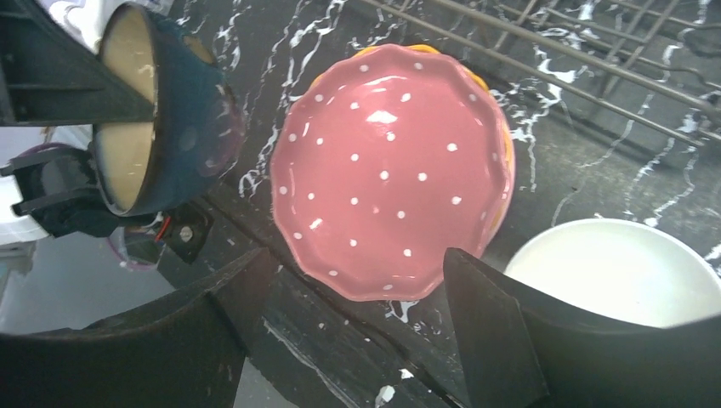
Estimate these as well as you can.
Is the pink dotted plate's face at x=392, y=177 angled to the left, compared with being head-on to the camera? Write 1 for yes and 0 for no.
1
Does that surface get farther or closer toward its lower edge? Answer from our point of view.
closer
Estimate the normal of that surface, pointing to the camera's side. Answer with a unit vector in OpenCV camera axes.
[-0.43, -0.07, -0.90]
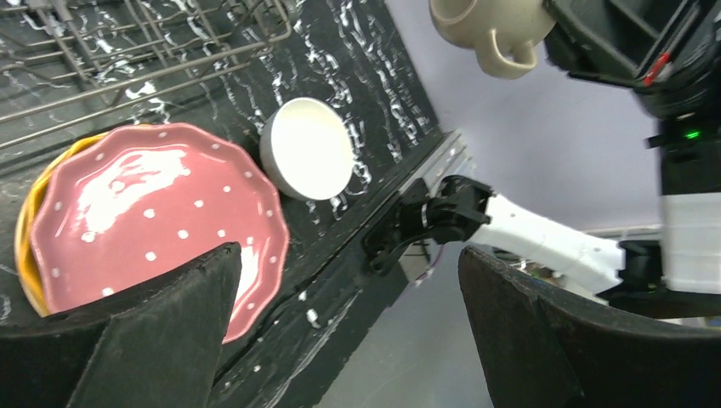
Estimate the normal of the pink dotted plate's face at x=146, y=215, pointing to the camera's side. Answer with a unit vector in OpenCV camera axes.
[0.68, -0.17, -0.71]
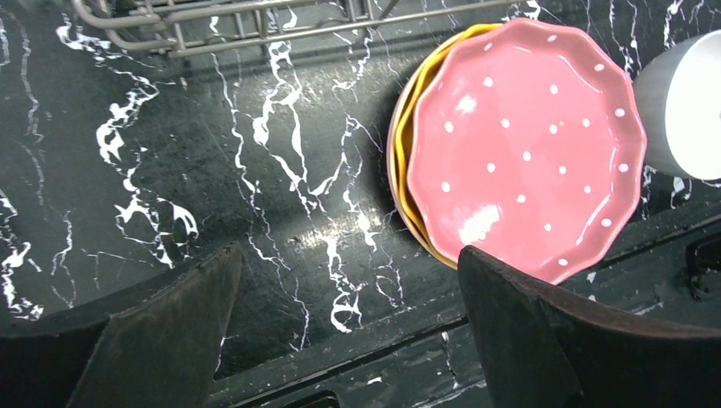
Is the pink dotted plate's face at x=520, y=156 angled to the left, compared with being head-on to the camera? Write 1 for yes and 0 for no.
0
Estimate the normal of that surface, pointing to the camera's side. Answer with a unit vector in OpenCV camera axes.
[0.20, 0.08, -0.98]
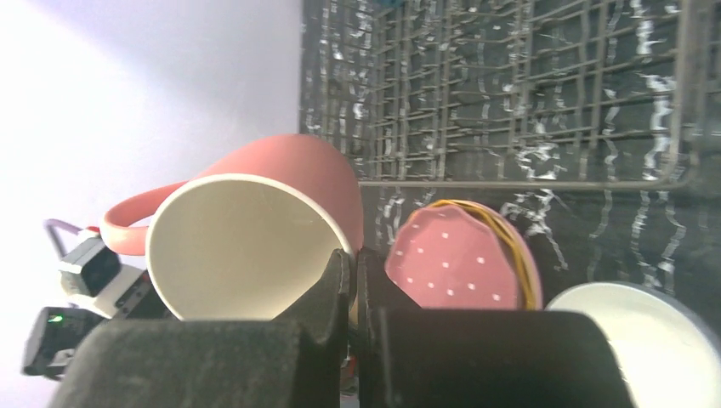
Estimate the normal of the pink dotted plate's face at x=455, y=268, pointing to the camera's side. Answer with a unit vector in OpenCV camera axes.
[-0.84, -0.03, -0.54]
